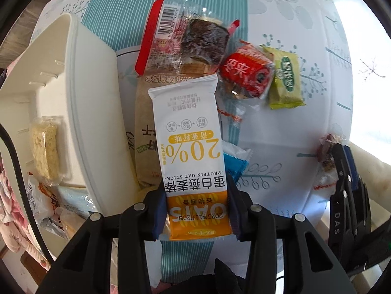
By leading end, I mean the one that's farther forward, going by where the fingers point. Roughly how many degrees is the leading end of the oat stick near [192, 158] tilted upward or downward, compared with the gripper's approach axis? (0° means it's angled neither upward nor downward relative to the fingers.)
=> 71° upward
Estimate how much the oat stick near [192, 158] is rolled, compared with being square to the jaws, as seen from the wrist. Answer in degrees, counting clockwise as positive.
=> -8
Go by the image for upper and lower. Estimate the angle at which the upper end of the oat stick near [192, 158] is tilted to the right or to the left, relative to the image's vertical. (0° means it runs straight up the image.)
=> 7° to the left
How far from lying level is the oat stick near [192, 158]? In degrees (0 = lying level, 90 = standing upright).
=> 16°
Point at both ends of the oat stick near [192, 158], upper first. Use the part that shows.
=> [182, 77] and [202, 239]
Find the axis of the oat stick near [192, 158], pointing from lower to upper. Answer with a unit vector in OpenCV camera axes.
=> [-0.12, -0.99, 0.02]
